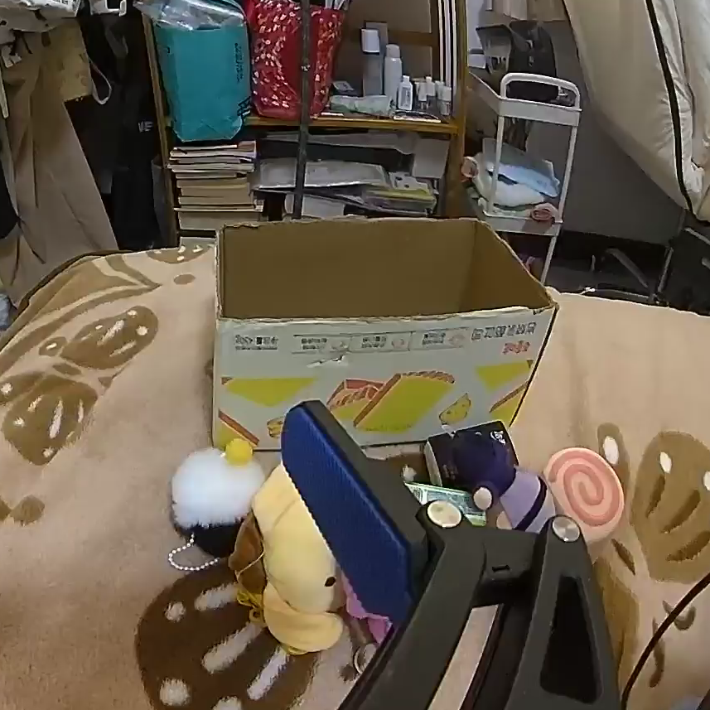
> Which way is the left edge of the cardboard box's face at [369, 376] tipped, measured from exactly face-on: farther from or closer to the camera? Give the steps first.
Normal (right, down, forward): [0.20, 0.64, -0.74]
Result: Closer to the camera.
